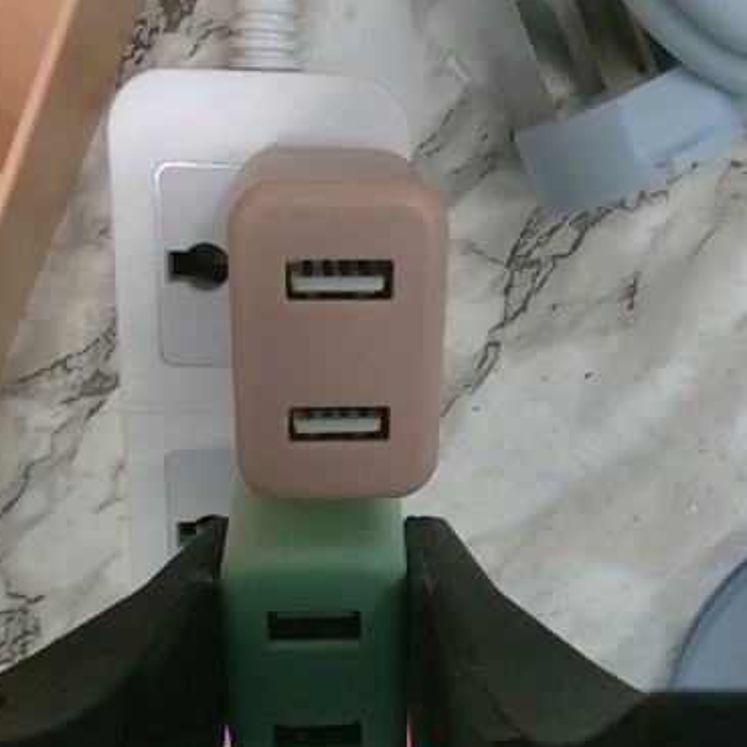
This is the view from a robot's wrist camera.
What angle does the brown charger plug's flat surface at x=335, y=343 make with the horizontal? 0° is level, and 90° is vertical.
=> 1°
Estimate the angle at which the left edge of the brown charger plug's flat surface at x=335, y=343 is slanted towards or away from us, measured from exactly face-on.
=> 2° towards us
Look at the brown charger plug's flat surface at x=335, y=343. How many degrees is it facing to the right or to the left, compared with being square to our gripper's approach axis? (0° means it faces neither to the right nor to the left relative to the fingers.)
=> 4° to the right
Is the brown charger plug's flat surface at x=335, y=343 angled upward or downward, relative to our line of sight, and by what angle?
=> 15° downward
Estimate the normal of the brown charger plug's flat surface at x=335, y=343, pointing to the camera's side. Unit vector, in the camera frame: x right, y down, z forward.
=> x=0.07, y=0.29, z=-0.95
